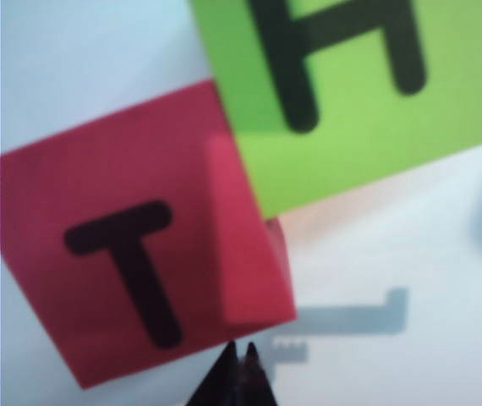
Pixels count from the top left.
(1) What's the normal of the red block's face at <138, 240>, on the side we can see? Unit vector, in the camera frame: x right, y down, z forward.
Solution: (-0.02, 0.26, -0.96)
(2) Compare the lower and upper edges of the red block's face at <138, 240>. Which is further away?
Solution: The lower edge
